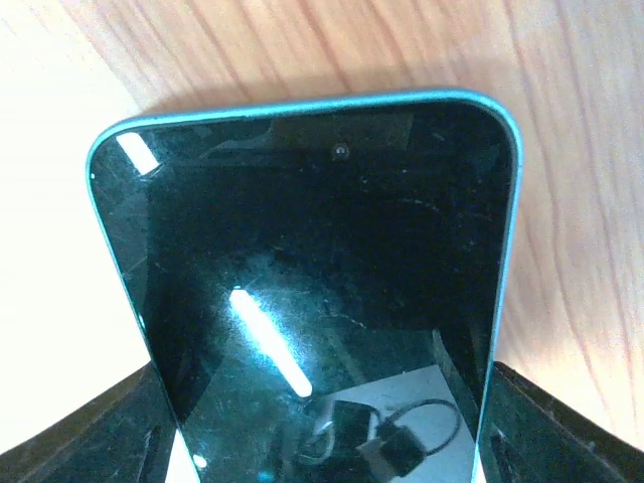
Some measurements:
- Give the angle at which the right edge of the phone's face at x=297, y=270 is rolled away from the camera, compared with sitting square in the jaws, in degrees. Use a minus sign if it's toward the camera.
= 0
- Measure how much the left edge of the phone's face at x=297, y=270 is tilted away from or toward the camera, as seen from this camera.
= Away from the camera by 4 degrees.
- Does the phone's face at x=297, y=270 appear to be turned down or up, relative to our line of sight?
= Down.
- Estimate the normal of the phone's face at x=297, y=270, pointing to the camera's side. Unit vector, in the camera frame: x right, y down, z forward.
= [-0.01, 0.41, -0.91]
